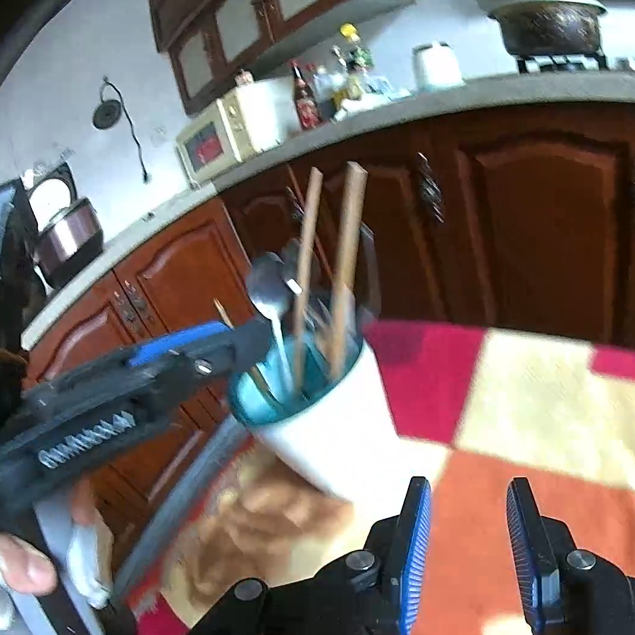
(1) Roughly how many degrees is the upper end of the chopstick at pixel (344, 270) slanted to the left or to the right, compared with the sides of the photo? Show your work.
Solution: Ends: upper (360, 162); lower (337, 380)
Result: 6 degrees right
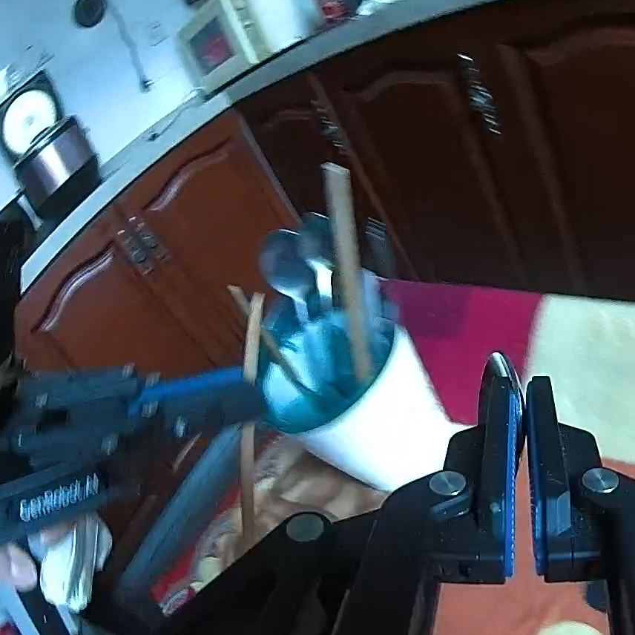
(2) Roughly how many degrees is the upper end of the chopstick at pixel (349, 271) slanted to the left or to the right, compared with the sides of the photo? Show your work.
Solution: Ends: upper (337, 161); lower (367, 380)
Result: 8 degrees left
